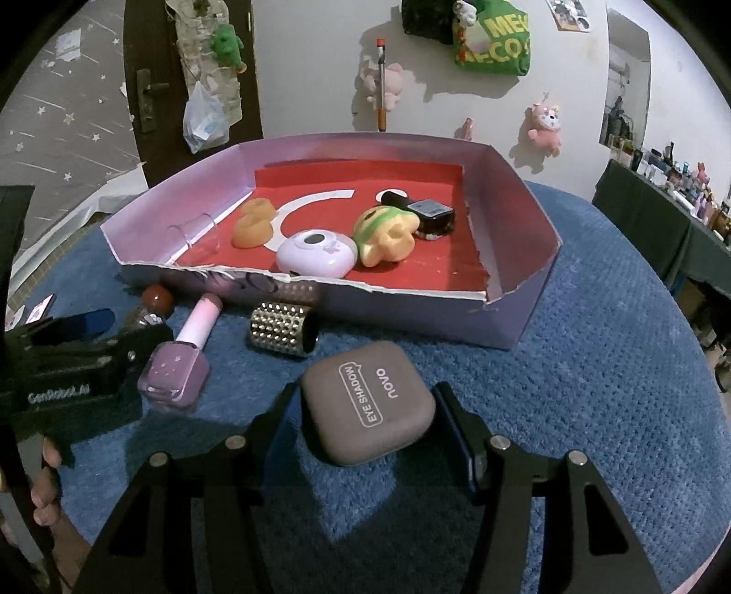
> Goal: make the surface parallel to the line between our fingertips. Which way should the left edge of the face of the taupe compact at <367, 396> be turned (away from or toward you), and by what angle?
Turn it toward me by 2 deg
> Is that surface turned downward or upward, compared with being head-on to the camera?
Upward
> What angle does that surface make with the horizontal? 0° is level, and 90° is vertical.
2 deg
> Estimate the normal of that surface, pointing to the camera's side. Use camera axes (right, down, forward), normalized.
(-0.04, -0.70, -0.71)
